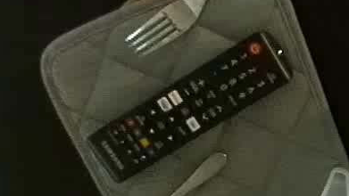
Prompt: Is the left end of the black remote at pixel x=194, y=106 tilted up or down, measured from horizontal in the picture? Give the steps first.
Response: Ends: left x=103, y=163; right x=283, y=52
Result: Down.

